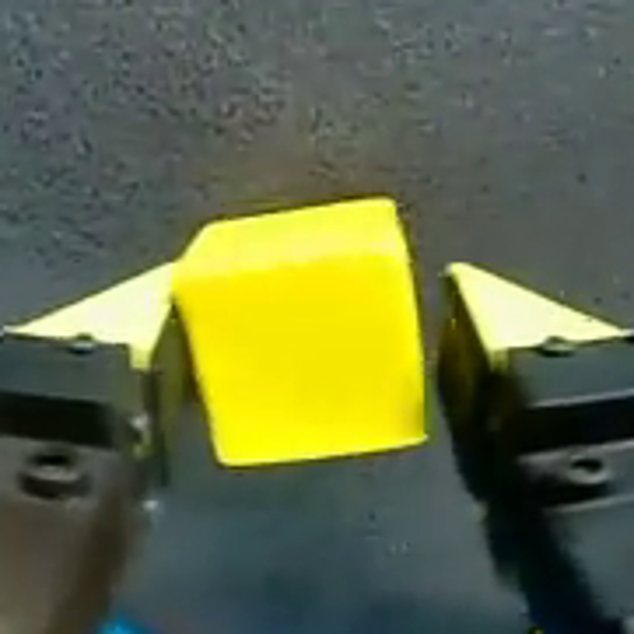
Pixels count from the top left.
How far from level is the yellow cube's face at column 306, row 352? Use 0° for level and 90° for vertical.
2°
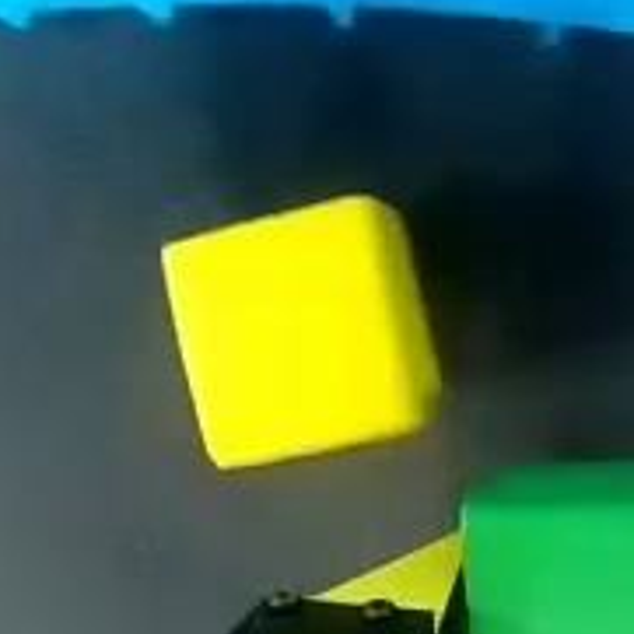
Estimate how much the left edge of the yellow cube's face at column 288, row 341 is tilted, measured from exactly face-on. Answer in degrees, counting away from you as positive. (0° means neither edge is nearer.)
18
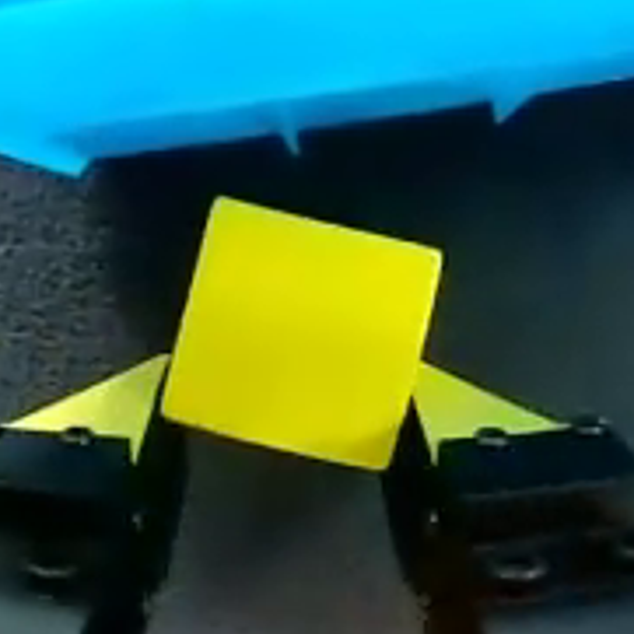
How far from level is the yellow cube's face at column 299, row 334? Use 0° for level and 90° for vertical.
4°
